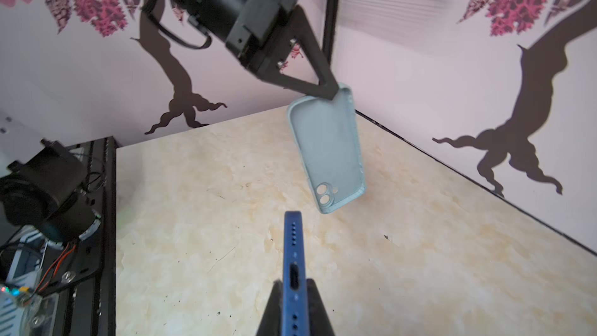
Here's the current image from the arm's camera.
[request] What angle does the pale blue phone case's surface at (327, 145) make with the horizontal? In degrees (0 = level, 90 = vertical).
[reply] 78 degrees
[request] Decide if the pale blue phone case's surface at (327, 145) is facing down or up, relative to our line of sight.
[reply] down
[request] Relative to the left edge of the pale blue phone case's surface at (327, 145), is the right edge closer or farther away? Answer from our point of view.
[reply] farther away
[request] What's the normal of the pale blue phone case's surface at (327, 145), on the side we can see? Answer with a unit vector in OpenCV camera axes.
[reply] x=0.26, y=0.44, z=-0.86
